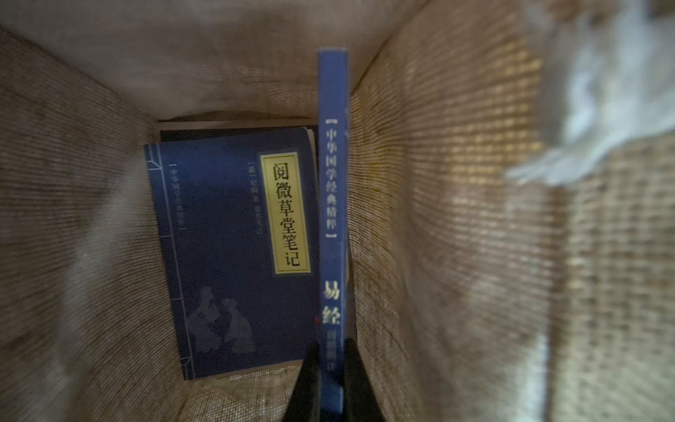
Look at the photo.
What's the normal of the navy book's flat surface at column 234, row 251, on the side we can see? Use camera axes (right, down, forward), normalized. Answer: [0.15, 0.13, -0.98]
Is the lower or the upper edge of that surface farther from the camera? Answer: The lower edge
